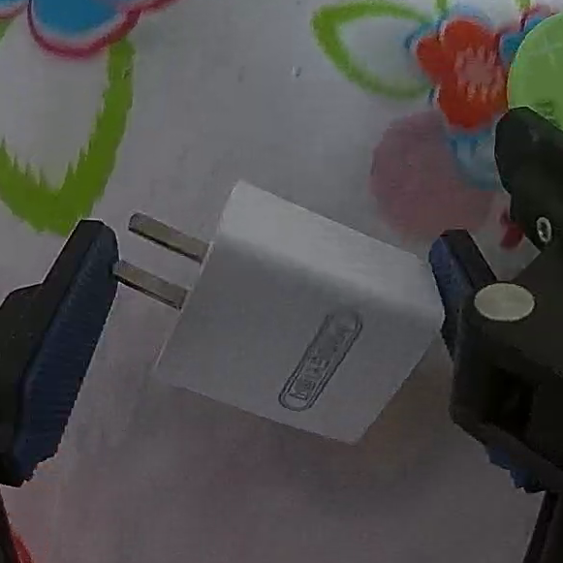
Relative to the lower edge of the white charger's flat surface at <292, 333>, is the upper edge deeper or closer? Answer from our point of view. Closer
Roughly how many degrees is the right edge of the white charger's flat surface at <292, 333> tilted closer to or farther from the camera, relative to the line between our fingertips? Closer to the camera by 7°
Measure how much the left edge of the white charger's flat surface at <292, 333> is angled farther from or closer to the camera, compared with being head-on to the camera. Farther from the camera by 4°
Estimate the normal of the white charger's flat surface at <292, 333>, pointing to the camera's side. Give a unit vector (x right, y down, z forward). x=-0.09, y=0.22, z=-0.97
